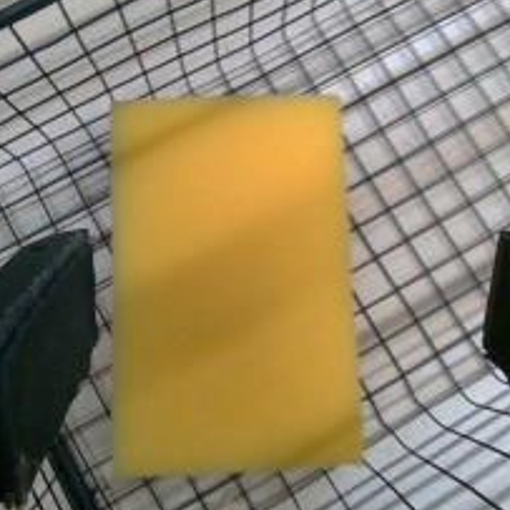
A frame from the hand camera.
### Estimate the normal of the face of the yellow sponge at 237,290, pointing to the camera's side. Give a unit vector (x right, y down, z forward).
(0.02, -0.13, -0.99)

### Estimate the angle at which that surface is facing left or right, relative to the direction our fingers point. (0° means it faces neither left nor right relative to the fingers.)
0°

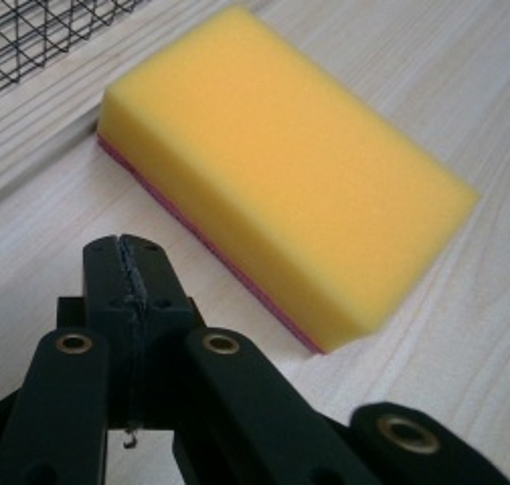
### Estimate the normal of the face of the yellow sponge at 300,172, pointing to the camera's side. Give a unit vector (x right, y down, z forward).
(0.43, -0.38, -0.82)

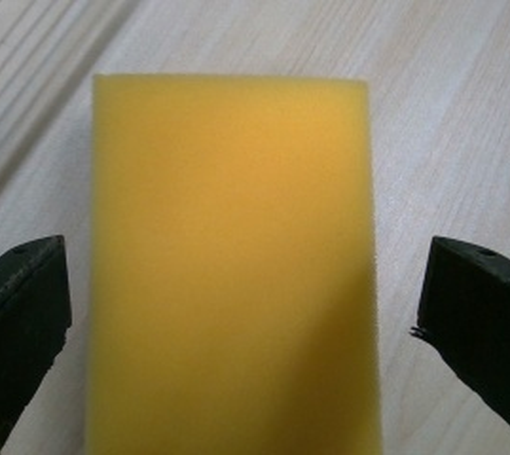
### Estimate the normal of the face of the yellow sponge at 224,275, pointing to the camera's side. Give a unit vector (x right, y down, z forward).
(0.20, -0.09, -0.98)

